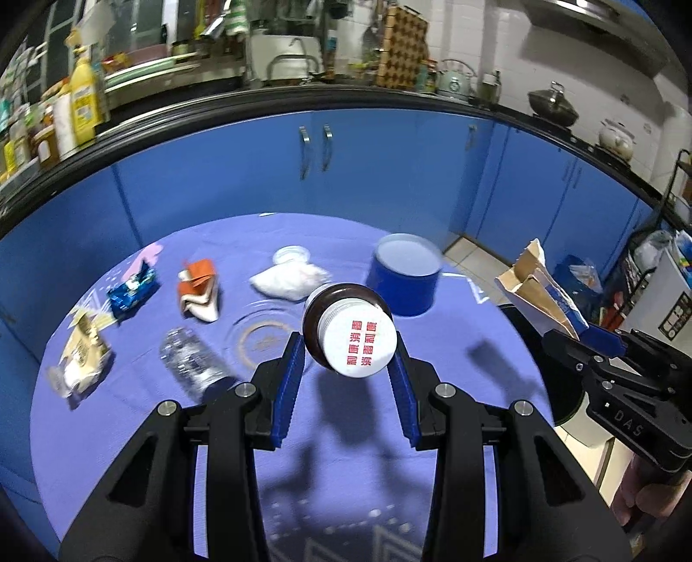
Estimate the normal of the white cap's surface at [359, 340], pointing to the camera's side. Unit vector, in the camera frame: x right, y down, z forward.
(0.13, -0.06, -0.99)

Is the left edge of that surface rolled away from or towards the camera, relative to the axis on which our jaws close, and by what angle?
6 degrees towards

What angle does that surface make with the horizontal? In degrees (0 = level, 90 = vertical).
44 degrees

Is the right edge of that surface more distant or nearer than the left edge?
more distant

